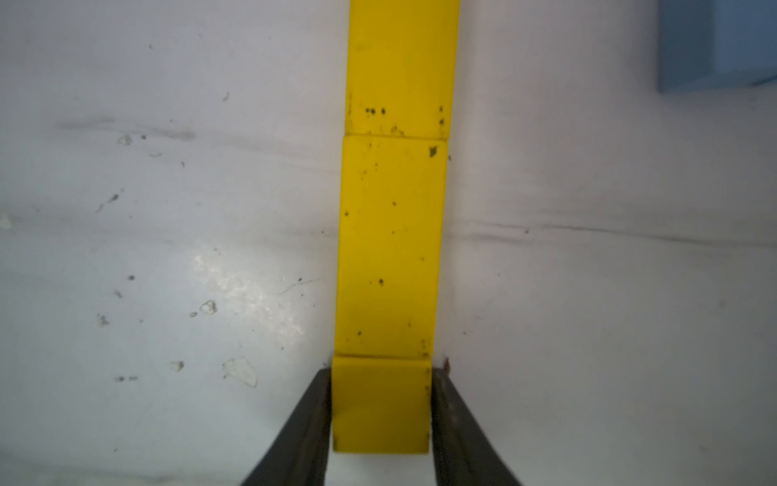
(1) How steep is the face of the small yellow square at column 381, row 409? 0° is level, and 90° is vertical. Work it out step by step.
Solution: Normal (right, down, forward): (0.05, 0.12, -0.99)
Up: (0.05, 0.13, -0.99)
Result: 0 degrees
